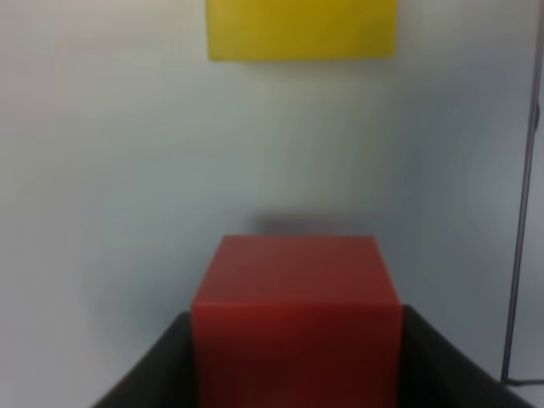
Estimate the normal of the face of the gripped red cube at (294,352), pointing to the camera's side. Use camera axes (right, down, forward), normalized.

(-0.02, 0.23, -0.97)

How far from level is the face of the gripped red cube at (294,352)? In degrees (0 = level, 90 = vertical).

5 deg

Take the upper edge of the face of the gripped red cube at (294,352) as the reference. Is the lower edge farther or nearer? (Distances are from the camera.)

farther

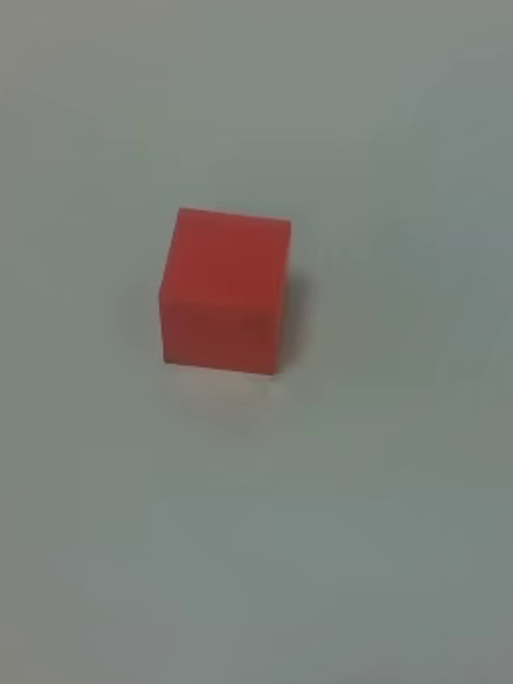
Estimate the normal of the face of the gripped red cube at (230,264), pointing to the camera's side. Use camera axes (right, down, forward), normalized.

(0.00, -0.50, -0.87)

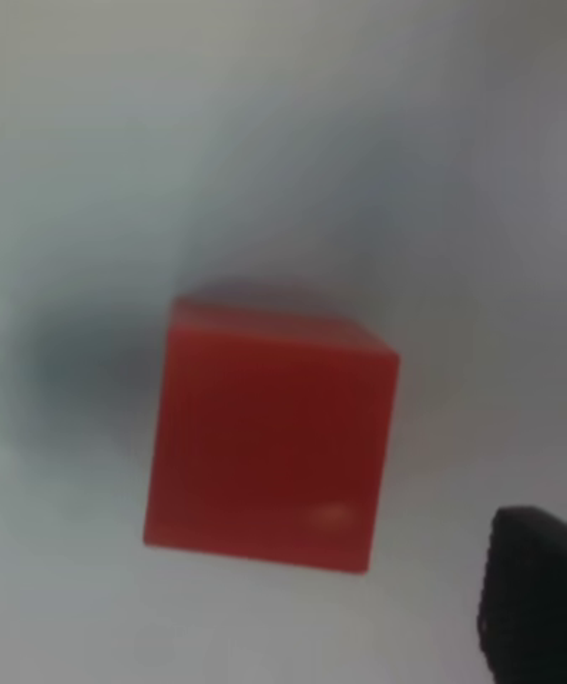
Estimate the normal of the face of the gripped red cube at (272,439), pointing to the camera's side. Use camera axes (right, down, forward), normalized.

(0.09, 0.05, -0.99)

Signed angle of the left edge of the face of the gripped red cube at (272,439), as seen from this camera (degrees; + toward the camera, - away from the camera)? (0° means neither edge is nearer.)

4

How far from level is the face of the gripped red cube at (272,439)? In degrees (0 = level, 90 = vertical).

3 deg

